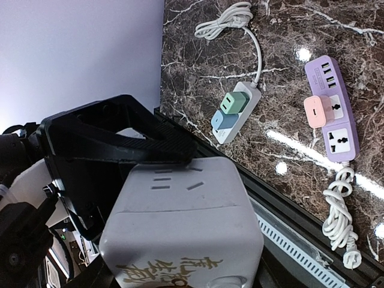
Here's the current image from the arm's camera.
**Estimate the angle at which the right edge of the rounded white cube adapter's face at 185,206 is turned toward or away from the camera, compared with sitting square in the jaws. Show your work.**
Normal (right, down, forward): [-0.04, -0.91, -0.41]
Line between the fingertips: [1.00, -0.01, 0.02]
Result: Toward the camera by 3°.

